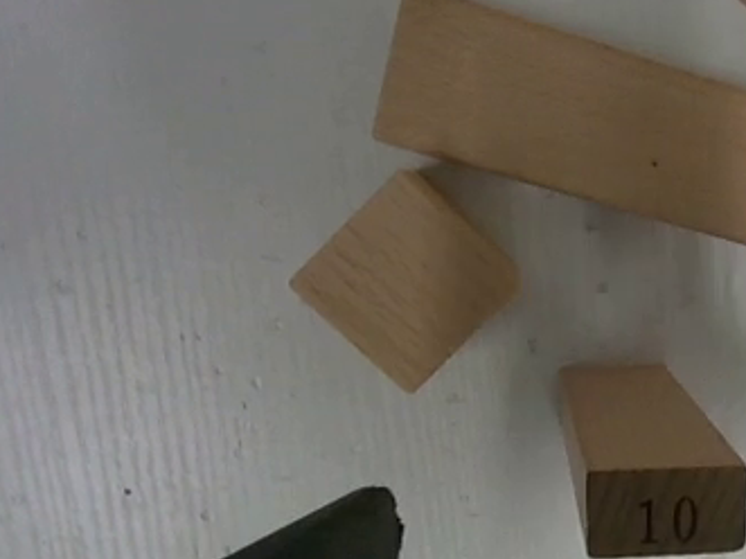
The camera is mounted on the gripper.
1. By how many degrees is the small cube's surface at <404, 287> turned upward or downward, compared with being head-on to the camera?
Downward by 7°
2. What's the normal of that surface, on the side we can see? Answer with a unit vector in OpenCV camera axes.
[-0.15, 0.12, -0.98]
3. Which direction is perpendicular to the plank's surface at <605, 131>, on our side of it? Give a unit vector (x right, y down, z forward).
[-0.14, 0.11, -0.98]
